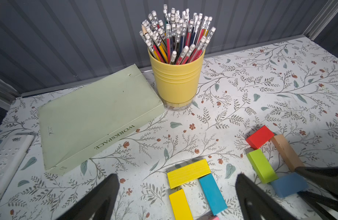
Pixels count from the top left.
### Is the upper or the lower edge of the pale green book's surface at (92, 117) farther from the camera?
the upper edge

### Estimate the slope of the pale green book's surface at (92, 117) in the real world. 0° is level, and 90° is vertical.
2°

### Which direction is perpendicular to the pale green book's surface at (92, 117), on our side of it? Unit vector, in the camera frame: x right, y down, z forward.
(-0.05, -0.51, -0.86)

